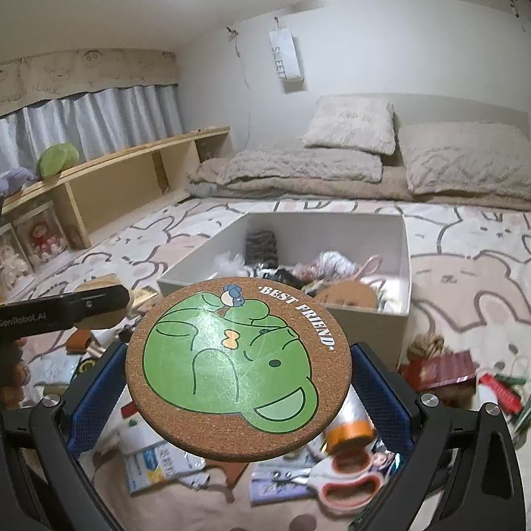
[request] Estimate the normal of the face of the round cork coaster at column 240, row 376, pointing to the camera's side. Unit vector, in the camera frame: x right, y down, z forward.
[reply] (0.04, -0.80, -0.60)
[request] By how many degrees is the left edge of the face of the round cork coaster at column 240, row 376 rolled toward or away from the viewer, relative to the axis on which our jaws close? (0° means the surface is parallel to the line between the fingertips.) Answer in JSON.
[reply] {"direction": "away", "degrees": 1}
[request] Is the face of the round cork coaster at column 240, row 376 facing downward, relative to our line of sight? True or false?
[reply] false
